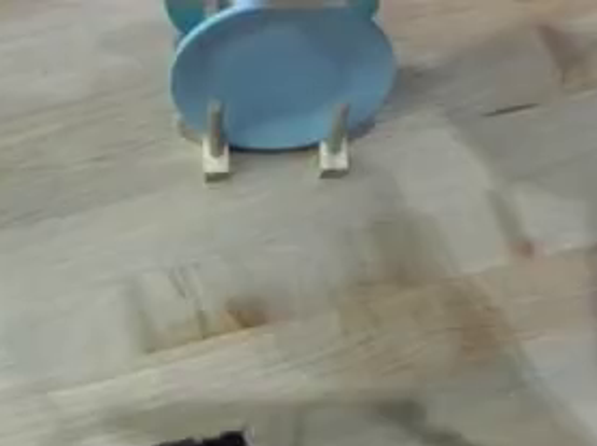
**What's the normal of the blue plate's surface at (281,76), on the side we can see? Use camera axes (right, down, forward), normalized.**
(0.06, 0.88, -0.47)

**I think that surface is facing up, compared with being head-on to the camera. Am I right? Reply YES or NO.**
NO

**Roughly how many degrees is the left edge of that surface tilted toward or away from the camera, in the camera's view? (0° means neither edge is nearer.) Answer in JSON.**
{"direction": "toward", "degrees": 5}

